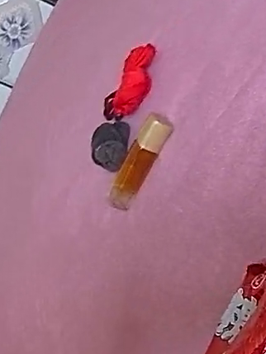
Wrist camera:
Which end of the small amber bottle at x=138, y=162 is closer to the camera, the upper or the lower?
upper
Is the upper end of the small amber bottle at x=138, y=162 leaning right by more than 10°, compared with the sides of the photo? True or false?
true
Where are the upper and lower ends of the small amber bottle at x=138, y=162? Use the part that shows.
x=162, y=117 and x=115, y=207
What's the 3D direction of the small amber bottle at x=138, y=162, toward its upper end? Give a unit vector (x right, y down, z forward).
[0.42, -0.78, -0.46]
